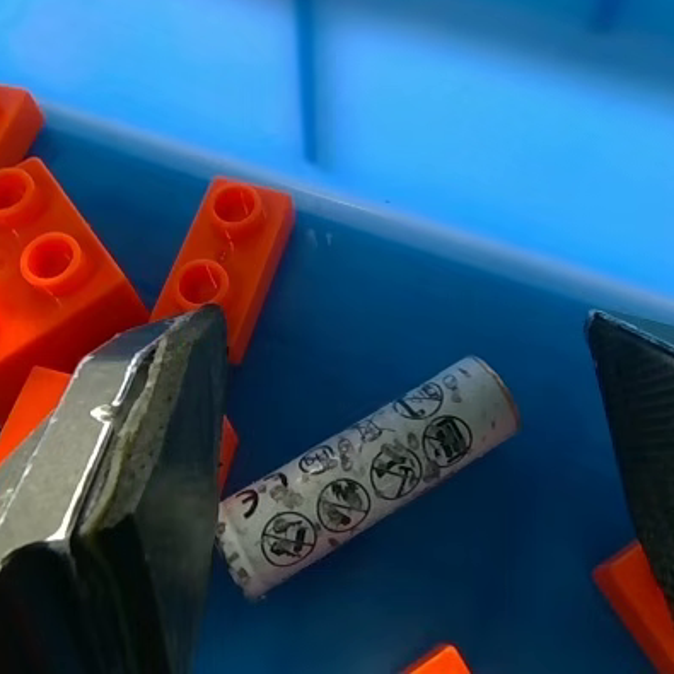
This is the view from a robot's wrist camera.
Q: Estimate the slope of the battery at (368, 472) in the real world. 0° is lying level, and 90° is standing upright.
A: 1°.
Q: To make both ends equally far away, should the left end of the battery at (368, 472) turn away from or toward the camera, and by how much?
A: Turn it 7° away from the camera.
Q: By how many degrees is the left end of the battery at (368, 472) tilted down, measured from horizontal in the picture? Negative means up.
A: 32
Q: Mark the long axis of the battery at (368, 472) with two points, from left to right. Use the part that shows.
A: (225, 562) and (504, 385)
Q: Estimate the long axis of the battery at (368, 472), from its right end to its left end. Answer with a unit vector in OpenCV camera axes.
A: [-0.85, 0.49, -0.18]
